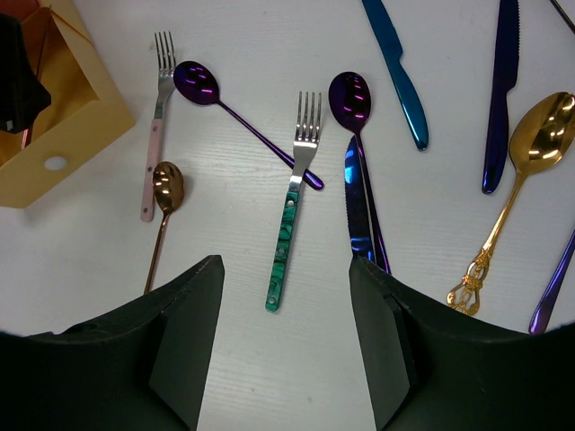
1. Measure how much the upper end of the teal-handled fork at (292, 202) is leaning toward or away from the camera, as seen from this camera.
away from the camera by 13°
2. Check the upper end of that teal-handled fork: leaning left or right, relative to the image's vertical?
right
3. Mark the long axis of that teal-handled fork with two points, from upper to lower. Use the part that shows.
(315, 92) and (270, 311)
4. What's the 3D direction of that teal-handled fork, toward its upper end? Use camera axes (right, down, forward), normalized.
(0.20, -0.97, 0.16)
